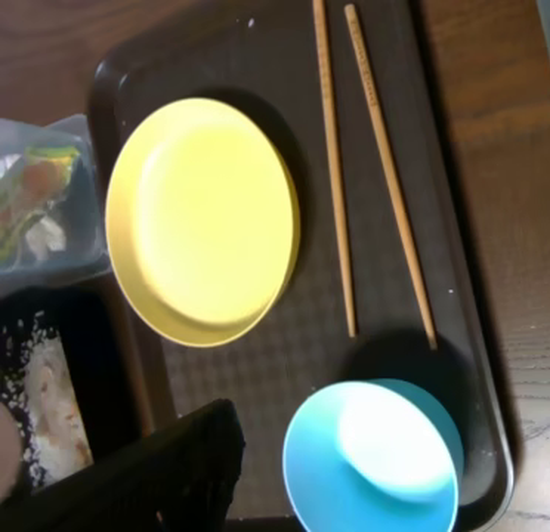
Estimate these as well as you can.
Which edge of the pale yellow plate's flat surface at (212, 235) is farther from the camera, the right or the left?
The left edge.

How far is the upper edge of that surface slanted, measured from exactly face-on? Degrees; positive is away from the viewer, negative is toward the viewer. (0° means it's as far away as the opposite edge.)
-2

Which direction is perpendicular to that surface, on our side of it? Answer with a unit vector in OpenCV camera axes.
x=-0.64, y=0.08, z=-0.77

